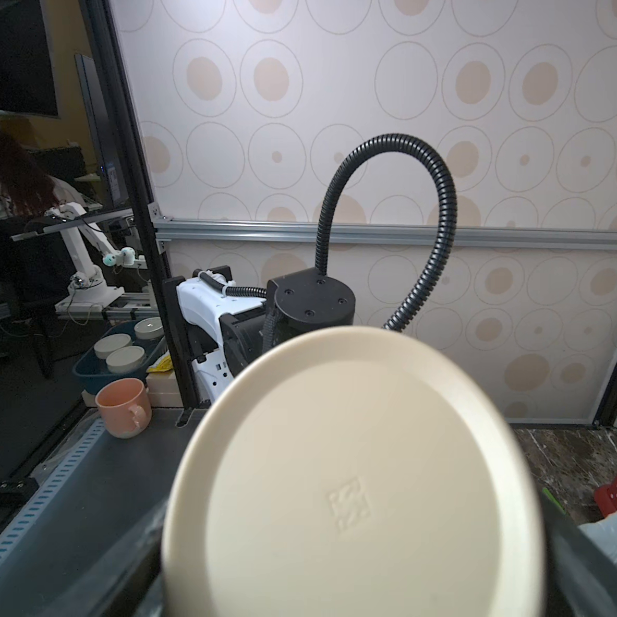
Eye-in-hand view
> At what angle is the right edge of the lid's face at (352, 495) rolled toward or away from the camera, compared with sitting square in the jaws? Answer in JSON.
{"direction": "toward", "degrees": 4}
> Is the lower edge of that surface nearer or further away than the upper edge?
Nearer
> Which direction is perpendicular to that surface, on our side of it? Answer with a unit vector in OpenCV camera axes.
(-0.17, -0.59, -0.79)
